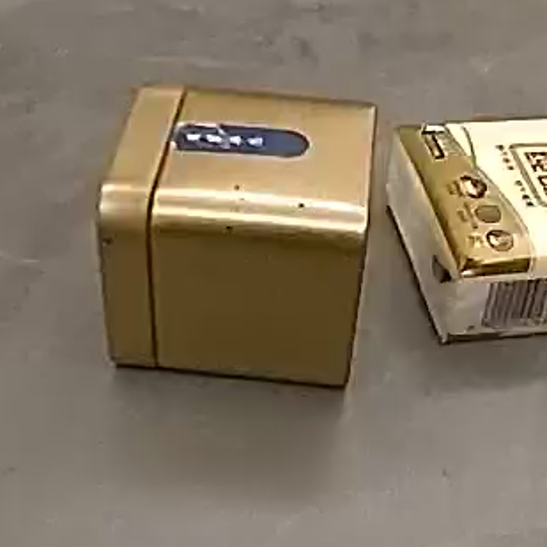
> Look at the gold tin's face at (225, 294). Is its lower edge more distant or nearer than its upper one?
more distant
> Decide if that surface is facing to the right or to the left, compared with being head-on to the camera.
left
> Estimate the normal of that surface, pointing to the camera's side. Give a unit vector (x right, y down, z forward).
(-0.09, 0.65, -0.75)
